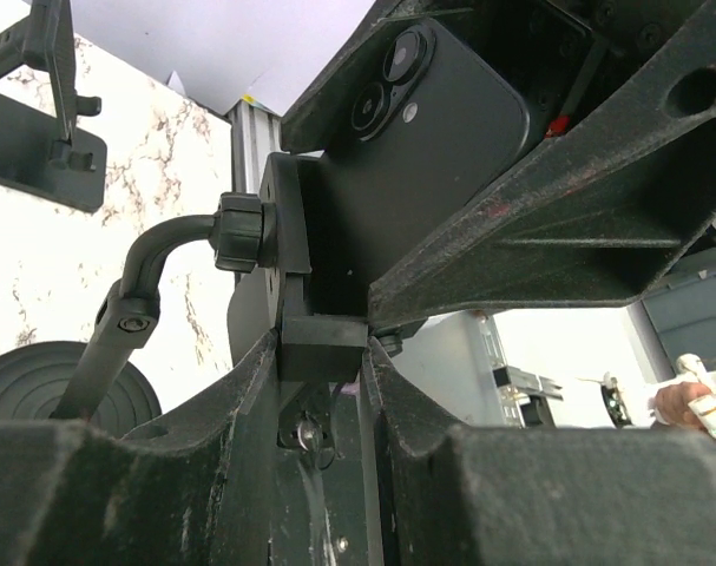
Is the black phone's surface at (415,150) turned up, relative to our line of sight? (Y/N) Y
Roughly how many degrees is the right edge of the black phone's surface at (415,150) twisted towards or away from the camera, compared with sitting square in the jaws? towards by 50°
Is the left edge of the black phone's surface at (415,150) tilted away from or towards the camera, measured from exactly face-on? away
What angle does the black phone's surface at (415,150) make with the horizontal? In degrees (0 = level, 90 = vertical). 81°
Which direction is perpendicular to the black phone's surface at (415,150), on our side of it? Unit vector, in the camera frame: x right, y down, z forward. (-0.75, -0.16, -0.64)
